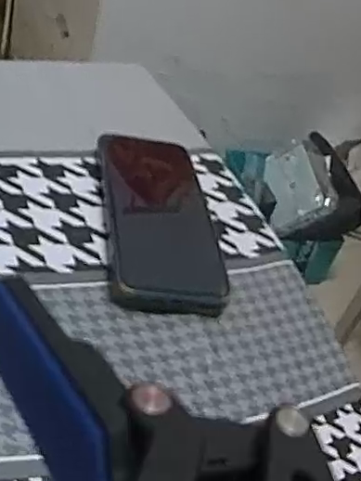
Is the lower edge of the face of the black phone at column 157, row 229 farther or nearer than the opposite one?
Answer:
Nearer.
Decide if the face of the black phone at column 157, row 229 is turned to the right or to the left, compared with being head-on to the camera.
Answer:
Right.
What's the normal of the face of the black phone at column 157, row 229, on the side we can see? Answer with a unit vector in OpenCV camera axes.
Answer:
(0.33, -0.74, -0.59)
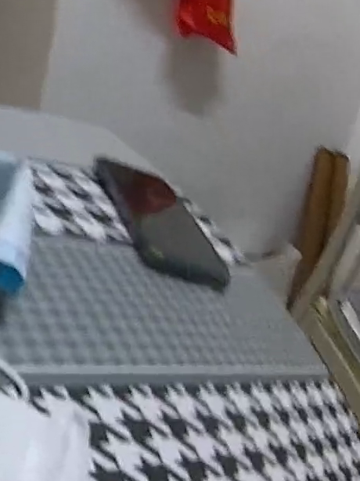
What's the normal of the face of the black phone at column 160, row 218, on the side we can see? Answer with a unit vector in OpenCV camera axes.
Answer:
(0.45, -0.82, -0.36)
